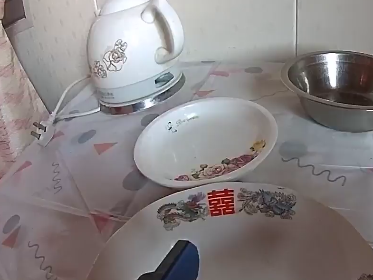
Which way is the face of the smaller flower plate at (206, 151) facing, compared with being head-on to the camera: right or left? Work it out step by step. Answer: Normal (right, down, forward): x=-0.23, y=-0.81, z=-0.54
Result: Left
